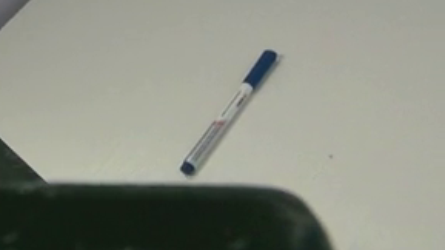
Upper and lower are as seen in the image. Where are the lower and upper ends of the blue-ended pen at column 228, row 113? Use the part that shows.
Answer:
column 184, row 174 and column 273, row 51
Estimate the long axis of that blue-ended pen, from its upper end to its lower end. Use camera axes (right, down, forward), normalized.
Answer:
x=-0.51, y=0.74, z=-0.44
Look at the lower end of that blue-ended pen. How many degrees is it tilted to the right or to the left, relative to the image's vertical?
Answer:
to the left by 36°
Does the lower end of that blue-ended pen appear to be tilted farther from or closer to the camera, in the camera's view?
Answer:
closer to the camera
